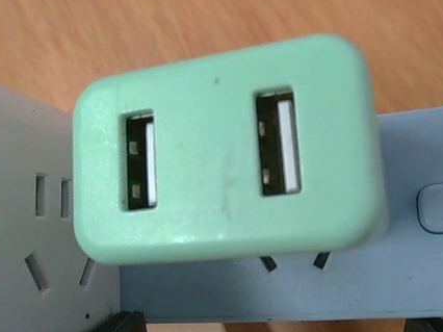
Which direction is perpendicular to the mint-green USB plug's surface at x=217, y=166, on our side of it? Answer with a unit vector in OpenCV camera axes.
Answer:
x=-0.35, y=-0.17, z=-0.92
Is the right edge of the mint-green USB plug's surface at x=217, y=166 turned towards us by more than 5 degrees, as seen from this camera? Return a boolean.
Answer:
True
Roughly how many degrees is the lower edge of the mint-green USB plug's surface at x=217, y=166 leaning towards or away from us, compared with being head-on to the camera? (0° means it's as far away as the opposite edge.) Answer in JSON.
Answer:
{"direction": "towards", "degrees": 10}
